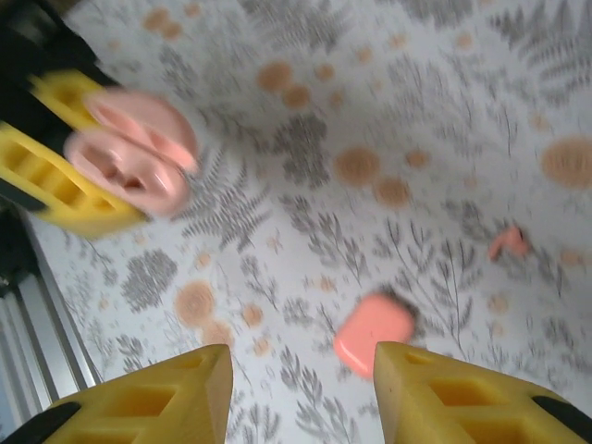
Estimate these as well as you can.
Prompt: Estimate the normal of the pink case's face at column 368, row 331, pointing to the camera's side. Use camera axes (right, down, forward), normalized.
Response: x=-0.30, y=-0.34, z=-0.89

